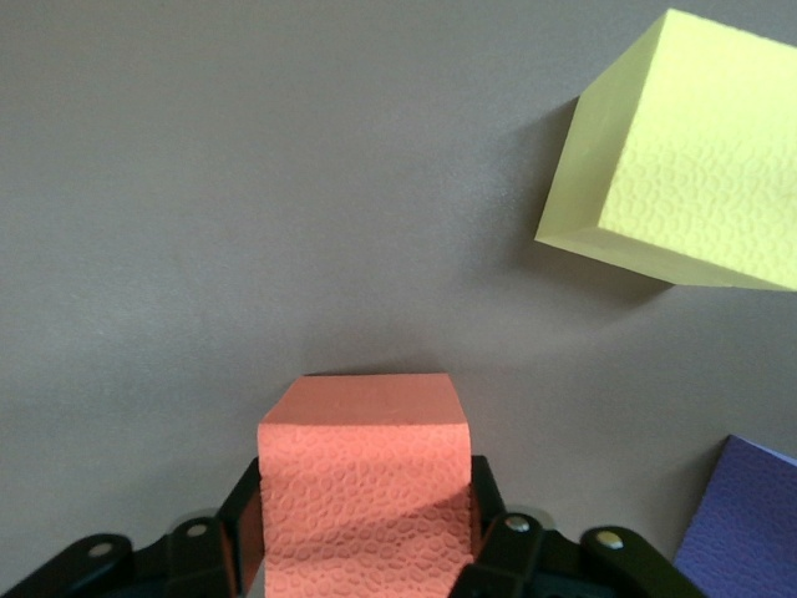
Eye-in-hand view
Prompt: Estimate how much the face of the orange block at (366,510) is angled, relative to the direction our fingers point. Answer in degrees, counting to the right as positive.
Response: -2

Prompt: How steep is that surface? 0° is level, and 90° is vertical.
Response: 3 deg

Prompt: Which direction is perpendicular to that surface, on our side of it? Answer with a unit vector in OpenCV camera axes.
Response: x=-0.03, y=0.00, z=-1.00

